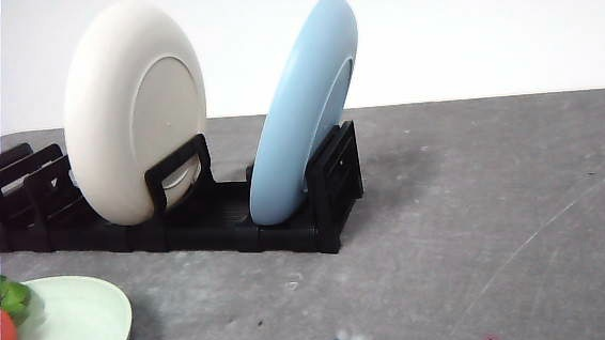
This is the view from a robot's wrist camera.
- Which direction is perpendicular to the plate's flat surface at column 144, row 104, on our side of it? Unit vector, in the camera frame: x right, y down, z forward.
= x=0.96, y=0.23, z=-0.19
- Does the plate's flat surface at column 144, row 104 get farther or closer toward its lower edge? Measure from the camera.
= farther
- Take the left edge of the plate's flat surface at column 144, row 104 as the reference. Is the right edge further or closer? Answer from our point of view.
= further
